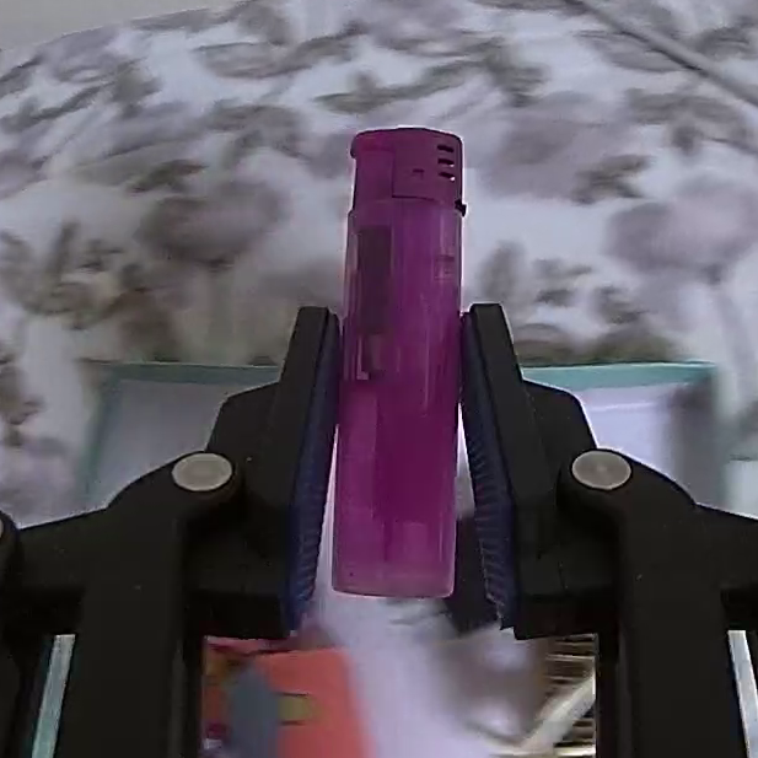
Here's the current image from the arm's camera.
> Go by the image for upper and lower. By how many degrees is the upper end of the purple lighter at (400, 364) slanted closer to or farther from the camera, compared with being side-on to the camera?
Farther by 3 deg.
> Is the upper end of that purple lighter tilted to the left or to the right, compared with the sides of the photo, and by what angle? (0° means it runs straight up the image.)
Right by 2 deg.
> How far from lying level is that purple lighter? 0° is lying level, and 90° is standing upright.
18 deg.
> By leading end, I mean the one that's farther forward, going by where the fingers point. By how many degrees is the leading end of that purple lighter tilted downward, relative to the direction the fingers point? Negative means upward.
-55
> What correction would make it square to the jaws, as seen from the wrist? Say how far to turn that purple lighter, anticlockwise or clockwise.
Turn it anticlockwise by 3 deg.
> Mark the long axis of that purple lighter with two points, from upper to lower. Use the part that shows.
(408, 127) and (390, 599)
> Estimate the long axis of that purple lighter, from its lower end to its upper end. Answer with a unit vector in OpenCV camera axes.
[0.04, -1.00, 0.03]
